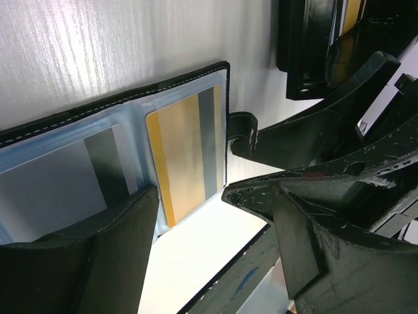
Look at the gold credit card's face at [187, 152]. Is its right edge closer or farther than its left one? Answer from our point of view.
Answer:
Farther
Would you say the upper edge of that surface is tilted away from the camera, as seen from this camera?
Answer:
No
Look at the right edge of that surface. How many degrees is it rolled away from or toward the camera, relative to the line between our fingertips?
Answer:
Away by 48°
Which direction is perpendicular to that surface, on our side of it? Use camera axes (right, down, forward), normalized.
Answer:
[0.73, 0.37, -0.58]
